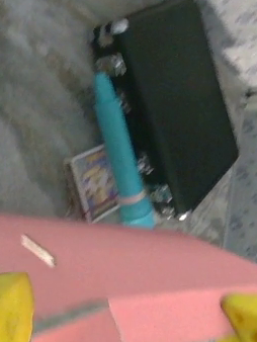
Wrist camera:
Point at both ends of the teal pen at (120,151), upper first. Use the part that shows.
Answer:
(97,72) and (143,230)
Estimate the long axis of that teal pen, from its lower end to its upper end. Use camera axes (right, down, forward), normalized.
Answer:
(-0.26, -0.91, -0.31)
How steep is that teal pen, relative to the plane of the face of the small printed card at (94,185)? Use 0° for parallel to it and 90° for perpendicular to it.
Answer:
1°
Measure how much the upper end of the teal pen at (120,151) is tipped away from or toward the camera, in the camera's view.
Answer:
16° toward the camera
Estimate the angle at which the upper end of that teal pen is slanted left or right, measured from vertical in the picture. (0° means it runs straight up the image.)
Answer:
16° left
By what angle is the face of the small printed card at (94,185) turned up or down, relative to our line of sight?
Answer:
2° down
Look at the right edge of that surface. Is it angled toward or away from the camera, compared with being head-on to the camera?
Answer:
Away from the camera
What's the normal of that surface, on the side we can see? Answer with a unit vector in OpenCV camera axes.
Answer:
(0.73, 0.00, -0.69)
